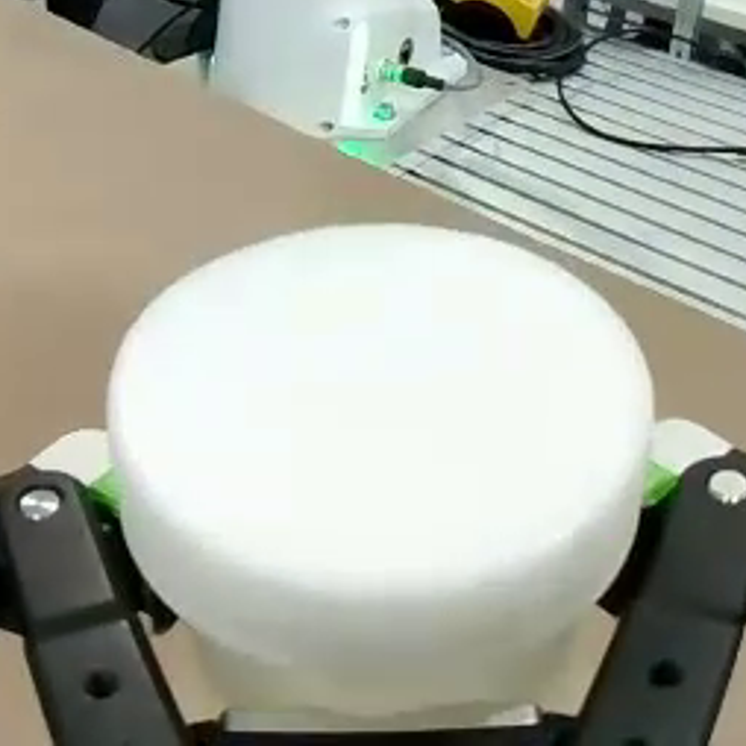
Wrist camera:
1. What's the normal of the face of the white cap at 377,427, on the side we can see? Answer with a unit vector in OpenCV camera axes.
[-0.04, -0.71, -0.71]
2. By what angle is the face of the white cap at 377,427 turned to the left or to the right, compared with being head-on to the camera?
3° left
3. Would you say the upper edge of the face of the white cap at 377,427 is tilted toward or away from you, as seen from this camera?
away
